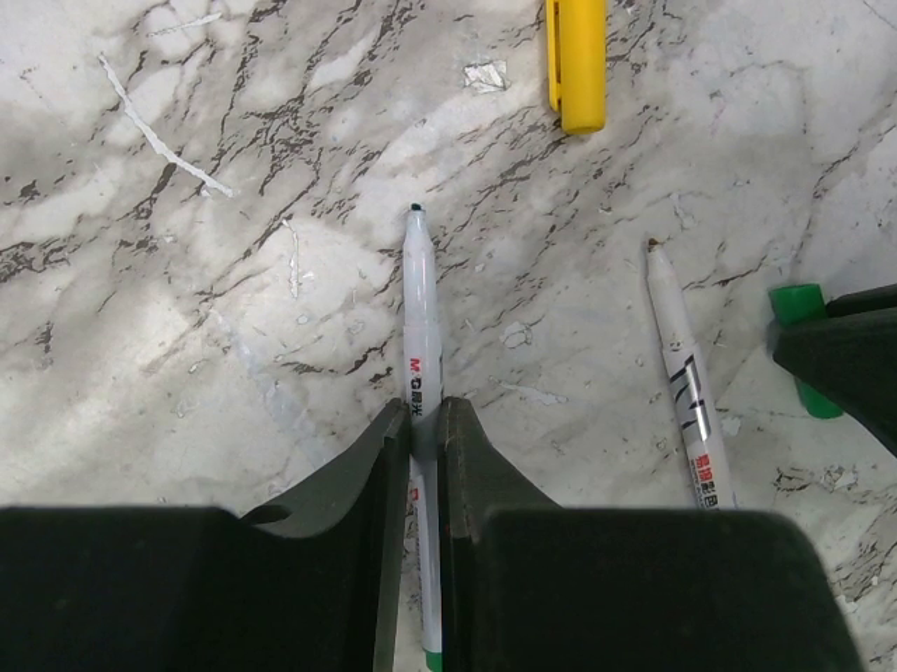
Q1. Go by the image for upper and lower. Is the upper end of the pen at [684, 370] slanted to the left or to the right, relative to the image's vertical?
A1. left

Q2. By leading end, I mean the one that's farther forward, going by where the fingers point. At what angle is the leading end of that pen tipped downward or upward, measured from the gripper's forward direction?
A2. up by 47°

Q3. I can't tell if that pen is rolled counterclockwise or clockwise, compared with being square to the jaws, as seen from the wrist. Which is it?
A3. CCW

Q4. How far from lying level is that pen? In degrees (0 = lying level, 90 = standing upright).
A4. 4°

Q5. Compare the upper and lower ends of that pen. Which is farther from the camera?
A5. lower

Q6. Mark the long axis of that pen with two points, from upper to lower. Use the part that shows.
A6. [652, 238] and [718, 509]

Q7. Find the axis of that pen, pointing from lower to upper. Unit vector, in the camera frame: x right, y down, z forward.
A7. [-0.29, -0.95, -0.10]

